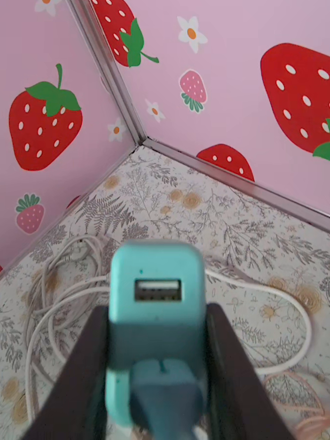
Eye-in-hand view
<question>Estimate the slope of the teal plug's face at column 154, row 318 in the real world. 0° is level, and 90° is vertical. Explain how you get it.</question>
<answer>Normal (right, down, forward): (0.02, -0.03, -1.00)
Up: (-0.31, -0.60, -0.74)
Result: 41 degrees.</answer>
